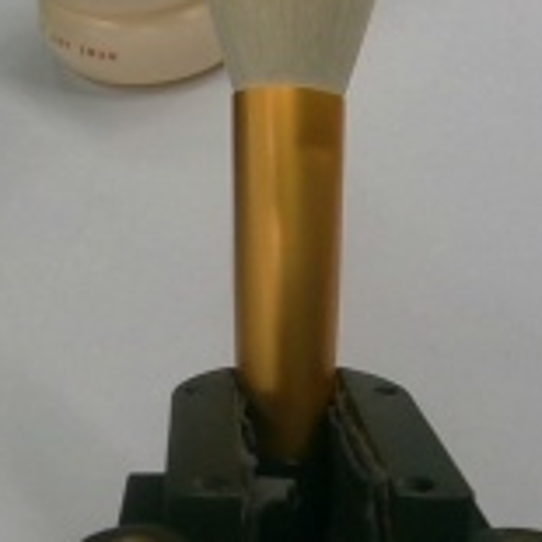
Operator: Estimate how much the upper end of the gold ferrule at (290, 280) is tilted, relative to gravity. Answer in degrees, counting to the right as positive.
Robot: 3
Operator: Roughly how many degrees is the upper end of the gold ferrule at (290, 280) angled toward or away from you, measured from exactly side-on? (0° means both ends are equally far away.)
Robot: 7° toward me
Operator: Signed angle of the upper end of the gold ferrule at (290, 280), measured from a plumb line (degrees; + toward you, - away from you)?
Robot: -40
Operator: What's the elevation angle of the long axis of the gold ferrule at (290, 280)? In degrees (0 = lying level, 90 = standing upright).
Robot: 50°
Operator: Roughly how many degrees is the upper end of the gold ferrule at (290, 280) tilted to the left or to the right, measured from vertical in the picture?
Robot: 0°
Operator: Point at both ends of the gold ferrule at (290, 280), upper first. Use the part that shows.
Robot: (290, 88) and (290, 460)
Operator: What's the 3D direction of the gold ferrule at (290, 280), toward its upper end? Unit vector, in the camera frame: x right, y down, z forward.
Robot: (-0.01, -0.99, -0.10)
